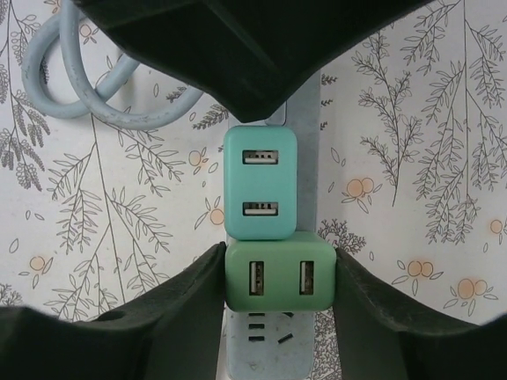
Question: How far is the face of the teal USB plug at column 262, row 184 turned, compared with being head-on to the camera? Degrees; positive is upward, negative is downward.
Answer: 0

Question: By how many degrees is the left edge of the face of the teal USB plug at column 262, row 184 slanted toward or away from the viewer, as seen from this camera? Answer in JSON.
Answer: {"direction": "away", "degrees": 1}

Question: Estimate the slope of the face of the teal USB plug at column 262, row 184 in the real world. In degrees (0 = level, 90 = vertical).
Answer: 5 degrees

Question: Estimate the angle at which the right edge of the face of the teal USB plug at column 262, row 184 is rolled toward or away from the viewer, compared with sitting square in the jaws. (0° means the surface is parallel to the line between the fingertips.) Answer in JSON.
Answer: {"direction": "away", "degrees": 3}

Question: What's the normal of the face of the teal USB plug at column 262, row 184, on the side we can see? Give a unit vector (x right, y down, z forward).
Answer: [-0.04, 0.02, -1.00]

